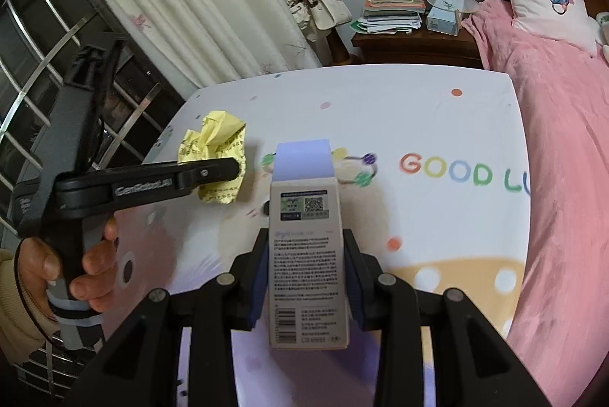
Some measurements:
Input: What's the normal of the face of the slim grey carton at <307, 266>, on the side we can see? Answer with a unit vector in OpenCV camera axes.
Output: x=-0.15, y=-0.35, z=-0.93
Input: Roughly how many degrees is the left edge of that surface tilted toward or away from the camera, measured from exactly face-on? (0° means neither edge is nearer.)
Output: 8 degrees away
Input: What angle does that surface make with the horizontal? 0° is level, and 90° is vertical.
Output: 18 degrees
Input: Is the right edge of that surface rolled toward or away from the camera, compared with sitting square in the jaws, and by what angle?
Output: 9 degrees toward
